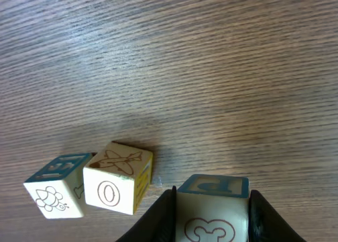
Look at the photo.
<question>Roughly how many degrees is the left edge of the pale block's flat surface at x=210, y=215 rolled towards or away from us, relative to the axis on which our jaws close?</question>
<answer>7 degrees away from us</answer>
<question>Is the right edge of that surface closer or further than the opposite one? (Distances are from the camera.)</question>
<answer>Closer</answer>
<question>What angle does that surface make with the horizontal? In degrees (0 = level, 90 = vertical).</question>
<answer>20 degrees</answer>
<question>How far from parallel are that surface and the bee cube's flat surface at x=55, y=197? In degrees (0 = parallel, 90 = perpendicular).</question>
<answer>19 degrees</answer>
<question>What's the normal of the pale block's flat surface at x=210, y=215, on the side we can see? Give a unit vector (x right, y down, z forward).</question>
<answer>(-0.32, 0.07, -0.94)</answer>
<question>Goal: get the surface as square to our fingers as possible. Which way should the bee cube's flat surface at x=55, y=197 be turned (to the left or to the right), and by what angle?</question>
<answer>Turn it 6 degrees to the right</answer>
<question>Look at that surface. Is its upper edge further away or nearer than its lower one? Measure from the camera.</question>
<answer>Nearer</answer>
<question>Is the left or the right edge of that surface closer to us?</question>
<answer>The right edge</answer>
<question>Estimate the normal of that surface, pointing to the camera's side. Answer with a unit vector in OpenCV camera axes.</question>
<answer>(-0.30, 0.39, -0.87)</answer>
